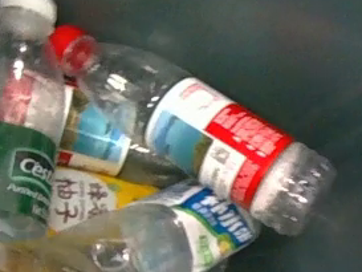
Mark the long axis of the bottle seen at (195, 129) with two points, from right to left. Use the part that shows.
(316, 208) and (51, 36)

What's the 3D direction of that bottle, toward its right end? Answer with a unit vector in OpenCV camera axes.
(0.71, 0.48, -0.52)

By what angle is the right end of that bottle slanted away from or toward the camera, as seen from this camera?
toward the camera by 32°

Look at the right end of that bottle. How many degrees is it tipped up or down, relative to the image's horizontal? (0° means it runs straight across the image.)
down by 33°

